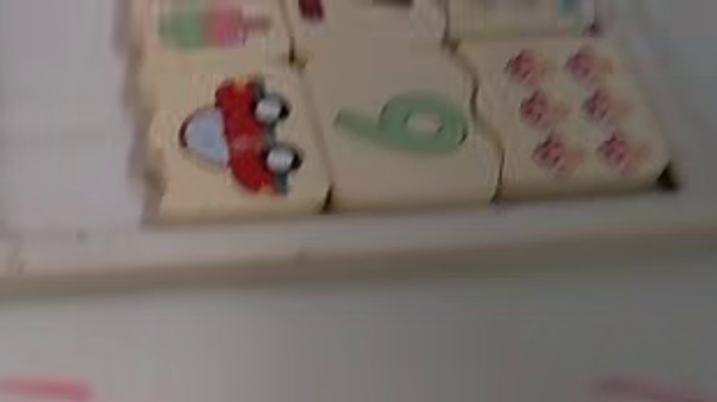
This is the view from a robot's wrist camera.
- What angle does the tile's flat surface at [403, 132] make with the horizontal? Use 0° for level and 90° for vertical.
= 1°.
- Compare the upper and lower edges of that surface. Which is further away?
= Upper.
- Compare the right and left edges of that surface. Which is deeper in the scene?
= Right.
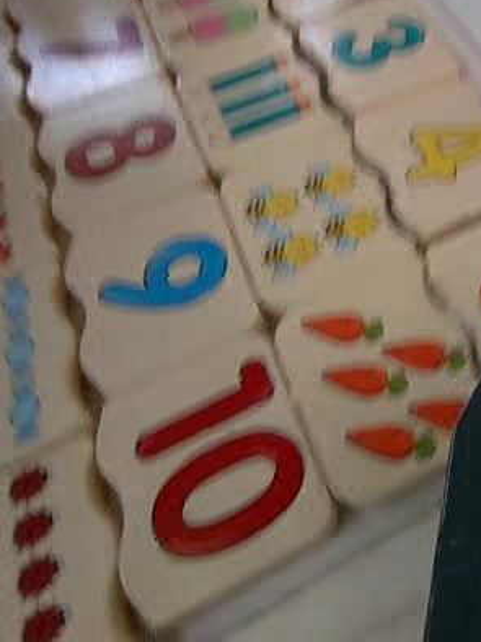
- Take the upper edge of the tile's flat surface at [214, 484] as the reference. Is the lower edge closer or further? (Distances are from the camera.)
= Closer.
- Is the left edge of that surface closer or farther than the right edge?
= Farther.
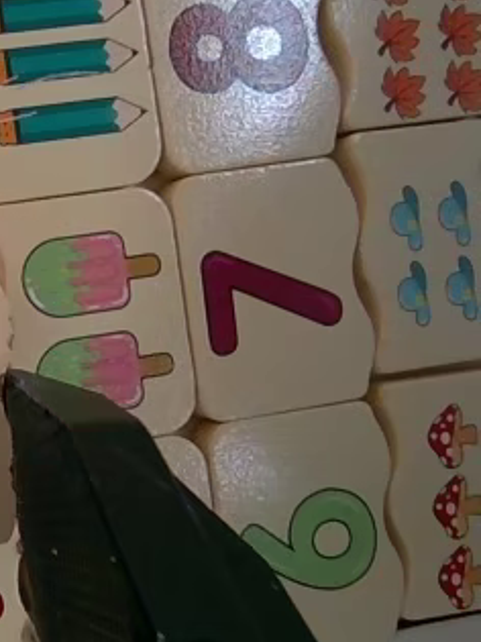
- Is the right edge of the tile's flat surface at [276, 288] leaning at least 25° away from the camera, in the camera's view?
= Yes.
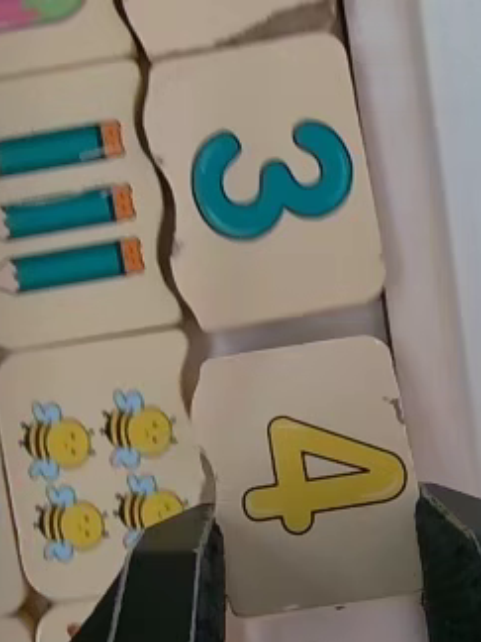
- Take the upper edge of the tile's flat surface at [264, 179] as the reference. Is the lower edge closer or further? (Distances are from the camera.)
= Closer.
